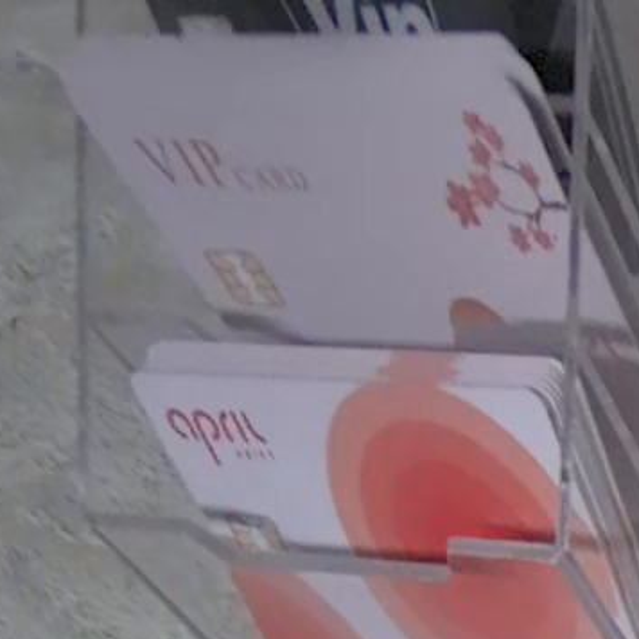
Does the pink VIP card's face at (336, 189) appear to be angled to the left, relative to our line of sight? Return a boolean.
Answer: true
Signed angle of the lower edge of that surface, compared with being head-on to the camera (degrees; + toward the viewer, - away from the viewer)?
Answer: -3
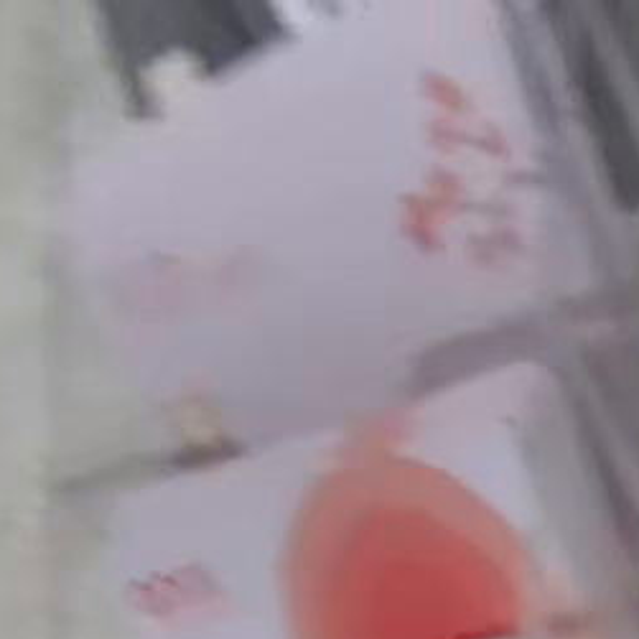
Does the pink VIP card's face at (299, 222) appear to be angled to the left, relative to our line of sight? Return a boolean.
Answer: true
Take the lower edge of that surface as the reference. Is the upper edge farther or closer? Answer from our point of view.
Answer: closer
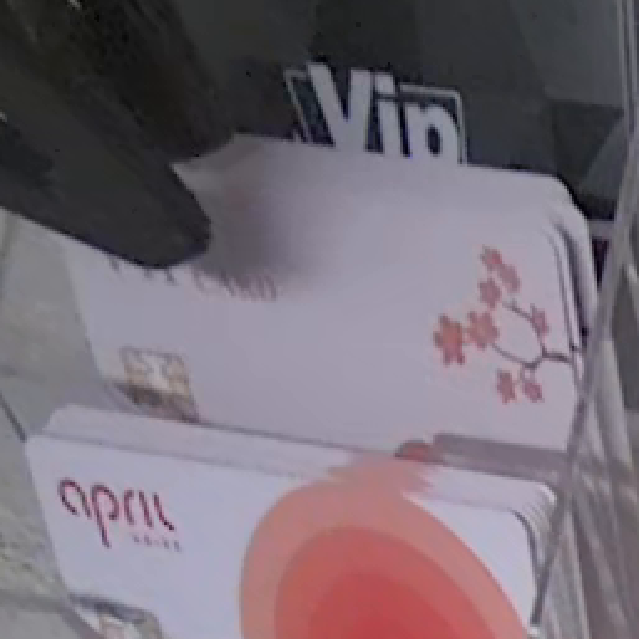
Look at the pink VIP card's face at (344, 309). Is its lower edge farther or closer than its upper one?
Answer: closer
